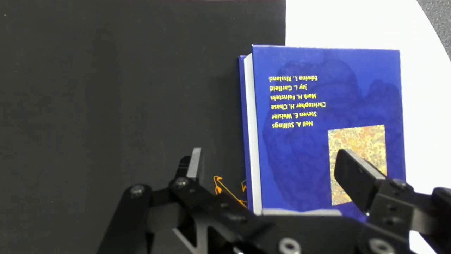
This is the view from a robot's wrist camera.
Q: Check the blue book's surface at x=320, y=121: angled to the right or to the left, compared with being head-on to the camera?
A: right
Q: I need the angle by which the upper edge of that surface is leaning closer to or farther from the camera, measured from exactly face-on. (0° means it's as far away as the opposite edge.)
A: 1 deg farther
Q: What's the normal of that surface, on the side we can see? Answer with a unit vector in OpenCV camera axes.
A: x=0.32, y=0.00, z=-0.95
